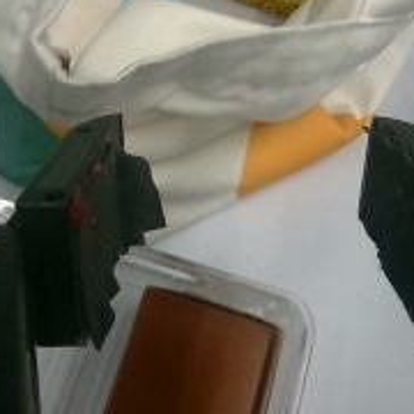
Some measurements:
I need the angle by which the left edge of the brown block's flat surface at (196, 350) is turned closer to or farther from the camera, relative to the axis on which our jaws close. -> closer by 4°
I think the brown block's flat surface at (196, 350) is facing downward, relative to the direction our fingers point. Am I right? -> no
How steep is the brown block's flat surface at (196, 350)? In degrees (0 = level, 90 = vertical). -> 1°
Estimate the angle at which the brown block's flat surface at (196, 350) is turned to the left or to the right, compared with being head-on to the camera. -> right by 4°
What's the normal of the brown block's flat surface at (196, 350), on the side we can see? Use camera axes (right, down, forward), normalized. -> x=0.09, y=-0.24, z=-0.97
